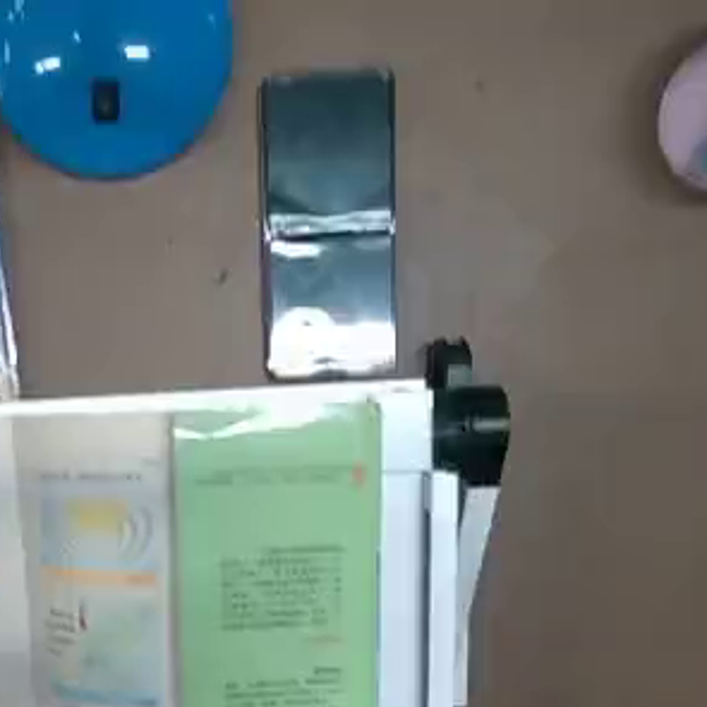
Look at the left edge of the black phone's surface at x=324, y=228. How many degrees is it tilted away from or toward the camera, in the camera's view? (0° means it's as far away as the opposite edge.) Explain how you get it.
Normal (right, down, forward): [0.17, -0.04, -0.98]
Result: 8° toward the camera
